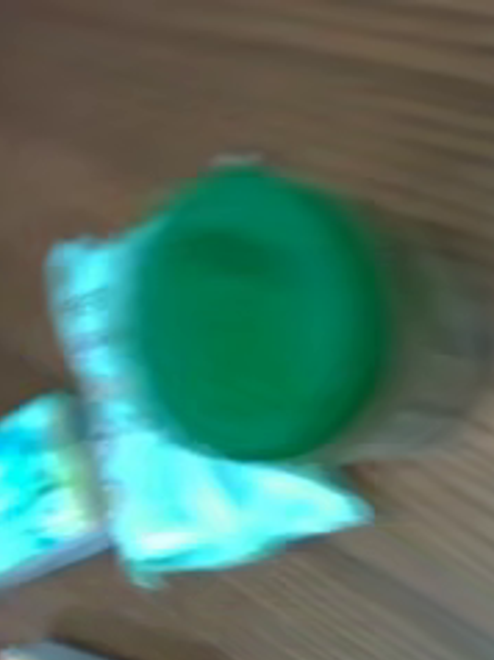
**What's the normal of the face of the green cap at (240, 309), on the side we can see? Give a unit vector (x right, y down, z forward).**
x=-0.60, y=-0.07, z=-0.79

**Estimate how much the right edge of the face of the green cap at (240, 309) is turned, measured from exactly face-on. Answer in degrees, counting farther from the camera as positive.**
-38

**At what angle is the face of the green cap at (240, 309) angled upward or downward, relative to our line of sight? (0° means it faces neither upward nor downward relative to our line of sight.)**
7° up

